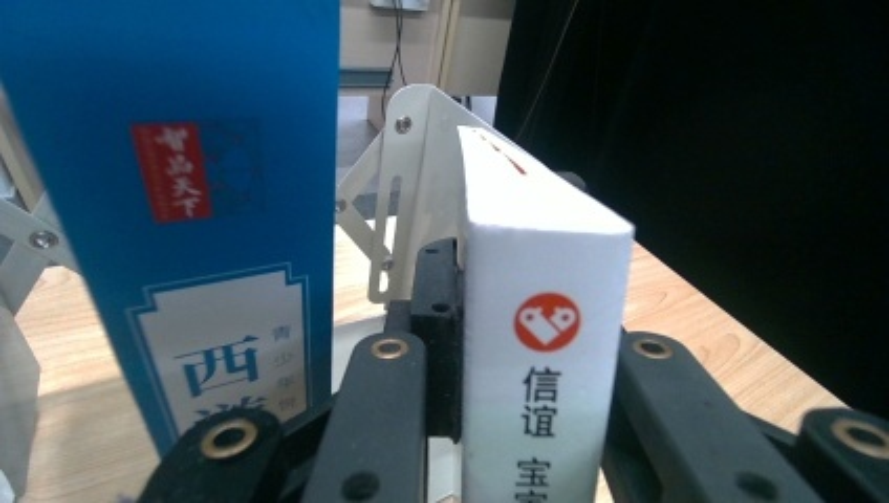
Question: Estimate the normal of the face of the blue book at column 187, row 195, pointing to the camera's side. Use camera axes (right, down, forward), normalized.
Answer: [0.48, 0.56, -0.68]

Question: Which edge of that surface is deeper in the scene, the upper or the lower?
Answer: lower

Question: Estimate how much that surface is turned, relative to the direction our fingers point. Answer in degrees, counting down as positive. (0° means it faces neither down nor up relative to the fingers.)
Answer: 22

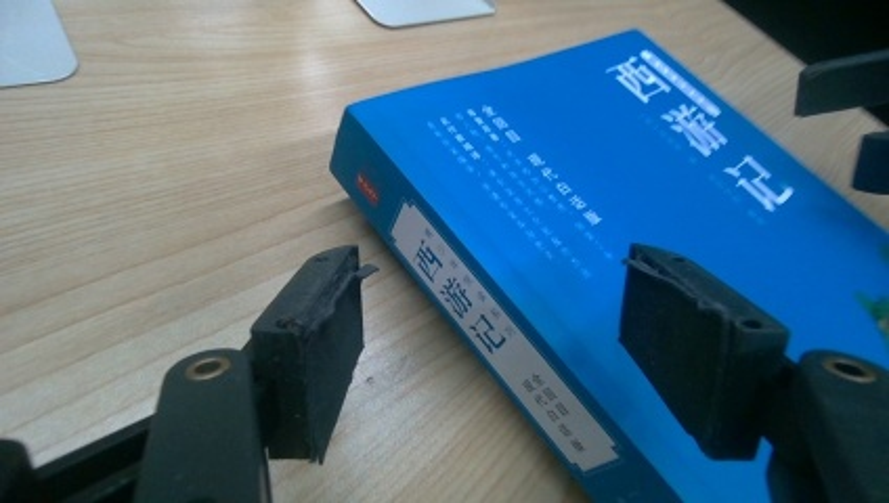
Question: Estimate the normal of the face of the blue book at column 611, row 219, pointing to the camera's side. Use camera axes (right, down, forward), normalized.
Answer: [0.28, -0.53, -0.80]

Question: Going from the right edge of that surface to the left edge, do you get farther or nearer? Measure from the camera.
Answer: nearer

